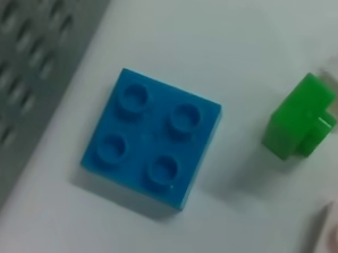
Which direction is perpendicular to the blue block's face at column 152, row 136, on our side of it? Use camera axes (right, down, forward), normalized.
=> x=-0.07, y=-0.22, z=-0.97
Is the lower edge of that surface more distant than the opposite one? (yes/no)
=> no
